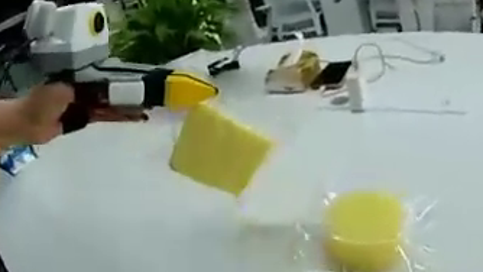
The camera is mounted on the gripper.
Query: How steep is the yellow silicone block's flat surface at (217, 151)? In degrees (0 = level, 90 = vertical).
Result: 78 degrees
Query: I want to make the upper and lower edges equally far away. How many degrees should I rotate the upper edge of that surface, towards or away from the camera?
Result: turn it away from the camera by 17 degrees
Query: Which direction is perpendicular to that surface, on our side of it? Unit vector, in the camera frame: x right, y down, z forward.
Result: [0.03, 0.25, -0.97]
